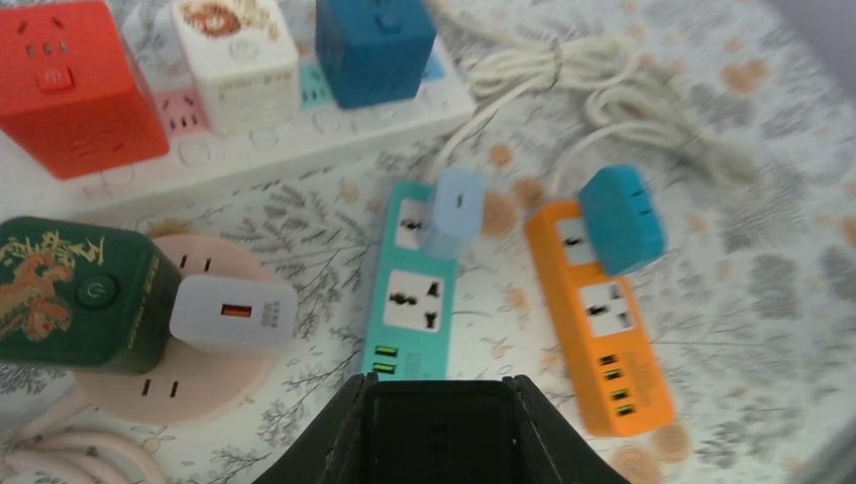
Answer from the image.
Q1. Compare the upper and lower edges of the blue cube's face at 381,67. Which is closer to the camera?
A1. Upper.

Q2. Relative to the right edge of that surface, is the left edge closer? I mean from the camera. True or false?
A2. True.

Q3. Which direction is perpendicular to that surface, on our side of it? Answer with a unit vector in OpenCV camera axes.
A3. [0.39, 0.88, -0.28]

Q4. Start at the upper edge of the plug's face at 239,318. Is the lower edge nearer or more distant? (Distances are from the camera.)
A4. Nearer.

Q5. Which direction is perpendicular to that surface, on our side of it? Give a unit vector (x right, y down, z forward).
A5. [0.25, -0.33, -0.91]

